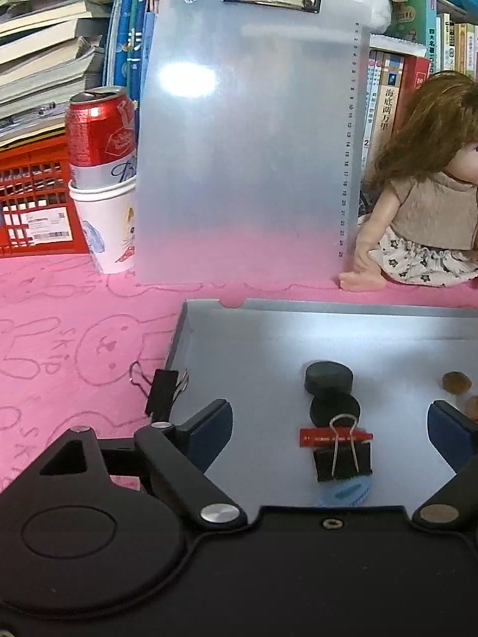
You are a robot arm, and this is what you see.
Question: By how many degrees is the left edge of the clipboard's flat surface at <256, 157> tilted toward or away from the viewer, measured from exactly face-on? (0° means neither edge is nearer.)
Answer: toward by 7 deg

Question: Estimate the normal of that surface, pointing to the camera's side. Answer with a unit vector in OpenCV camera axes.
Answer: (0.08, 0.29, -0.95)

